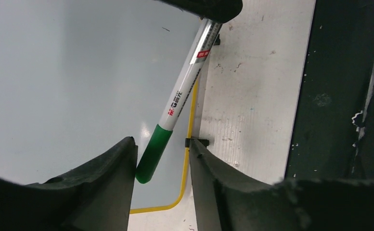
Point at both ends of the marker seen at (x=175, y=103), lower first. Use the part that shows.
(x=140, y=182) and (x=213, y=19)

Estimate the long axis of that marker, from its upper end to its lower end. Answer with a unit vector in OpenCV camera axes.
x=-0.41, y=0.87, z=0.29

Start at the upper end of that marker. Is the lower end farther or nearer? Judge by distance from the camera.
Farther.

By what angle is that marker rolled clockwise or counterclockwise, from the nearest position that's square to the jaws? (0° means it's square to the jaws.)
Clockwise by 25 degrees.

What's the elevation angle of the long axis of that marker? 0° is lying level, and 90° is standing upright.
7 degrees.

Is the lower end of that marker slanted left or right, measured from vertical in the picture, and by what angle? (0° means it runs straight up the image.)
Left by 24 degrees.

